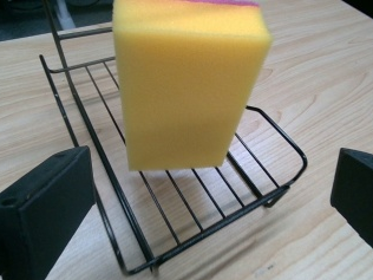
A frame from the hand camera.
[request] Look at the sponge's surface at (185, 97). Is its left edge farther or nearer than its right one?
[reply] Nearer.
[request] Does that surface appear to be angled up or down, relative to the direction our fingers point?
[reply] Down.
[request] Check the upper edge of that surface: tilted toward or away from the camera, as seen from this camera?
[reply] Toward the camera.
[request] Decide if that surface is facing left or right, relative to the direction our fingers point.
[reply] Right.
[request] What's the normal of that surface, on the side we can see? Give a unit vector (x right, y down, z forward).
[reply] [0.12, 0.78, -0.61]
